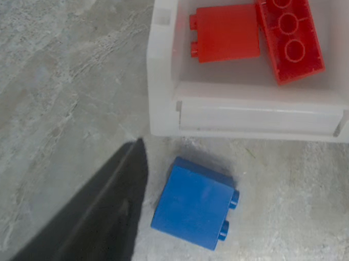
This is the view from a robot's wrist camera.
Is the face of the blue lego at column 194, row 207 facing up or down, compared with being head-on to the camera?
Down
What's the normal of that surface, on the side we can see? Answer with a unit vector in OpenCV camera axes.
(-0.09, 0.19, -0.98)
